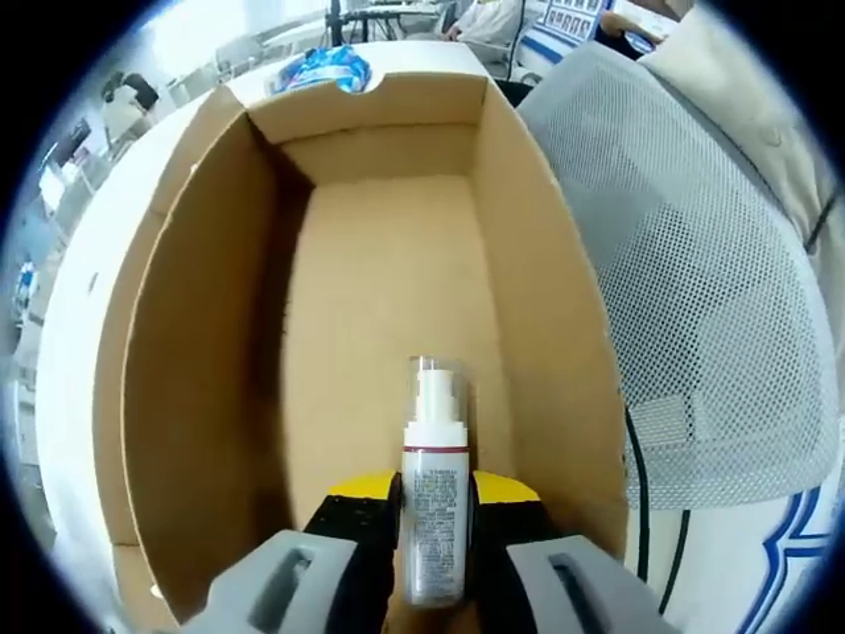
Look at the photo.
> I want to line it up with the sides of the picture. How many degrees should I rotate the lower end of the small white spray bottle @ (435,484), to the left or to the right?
Turn it 1° to the right
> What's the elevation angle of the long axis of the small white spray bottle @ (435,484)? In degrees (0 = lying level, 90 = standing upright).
10°
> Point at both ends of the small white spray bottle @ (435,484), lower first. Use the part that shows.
(433,607) and (436,357)
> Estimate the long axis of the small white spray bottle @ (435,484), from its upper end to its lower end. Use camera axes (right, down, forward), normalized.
x=-0.03, y=0.85, z=-0.53
